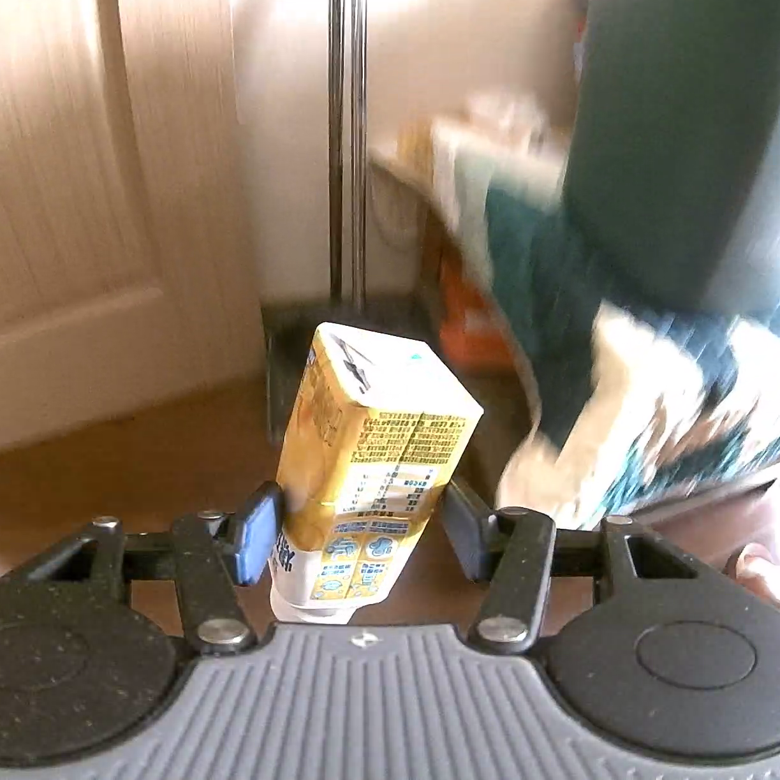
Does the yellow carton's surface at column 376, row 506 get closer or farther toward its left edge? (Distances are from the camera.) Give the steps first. Normal (right, down, forward): (0.29, 0.51, -0.81)
Result: Closer.
